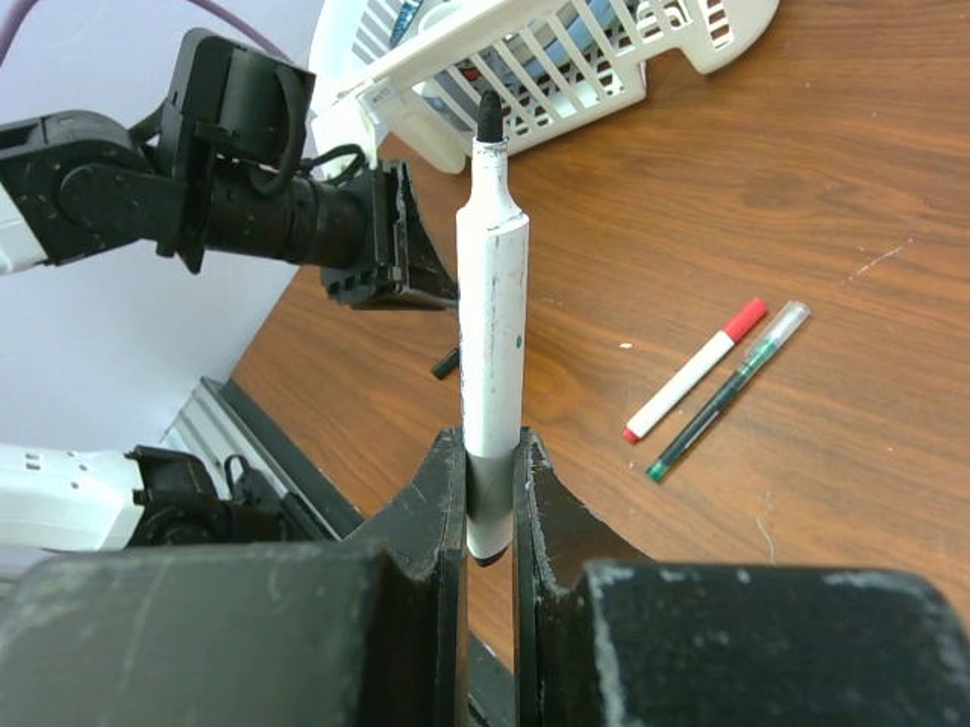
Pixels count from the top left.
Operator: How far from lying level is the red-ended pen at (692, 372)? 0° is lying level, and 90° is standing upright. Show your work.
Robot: Ends: upper (762, 301); lower (627, 438)
Axis, lower to upper (right, down, forward): [0.67, -0.73, -0.14]
Up: [-0.56, -0.39, -0.73]
Result: 1 deg
